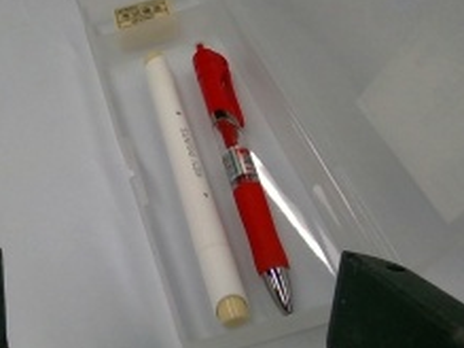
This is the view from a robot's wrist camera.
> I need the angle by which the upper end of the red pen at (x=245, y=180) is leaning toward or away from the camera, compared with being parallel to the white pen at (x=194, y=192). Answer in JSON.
{"direction": "none", "degrees": 0}
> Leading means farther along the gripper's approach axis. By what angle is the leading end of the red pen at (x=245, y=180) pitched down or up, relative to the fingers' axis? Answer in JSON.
{"direction": "up", "degrees": 41}
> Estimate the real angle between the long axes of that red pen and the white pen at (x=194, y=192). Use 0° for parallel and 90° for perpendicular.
4°.
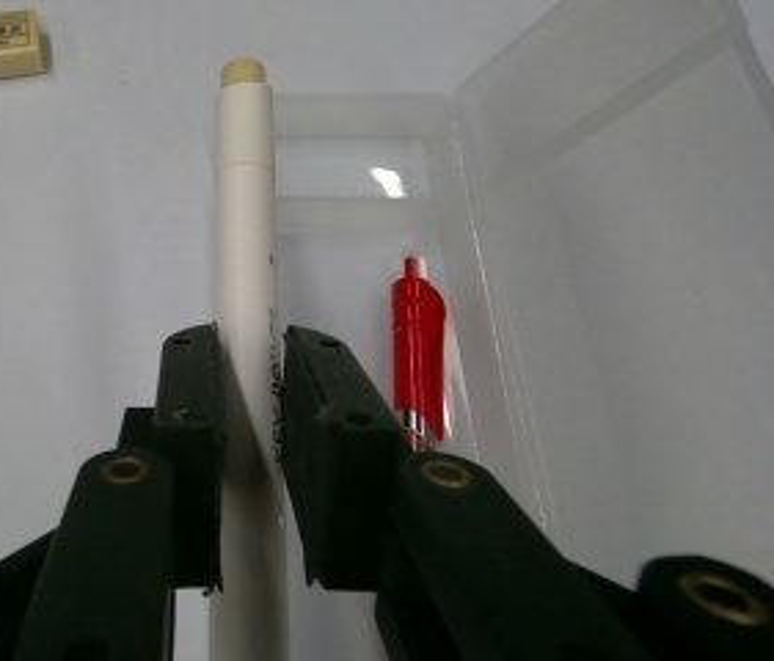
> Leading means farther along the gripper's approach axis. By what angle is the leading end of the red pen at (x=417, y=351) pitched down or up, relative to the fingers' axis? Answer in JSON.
{"direction": "up", "degrees": 50}
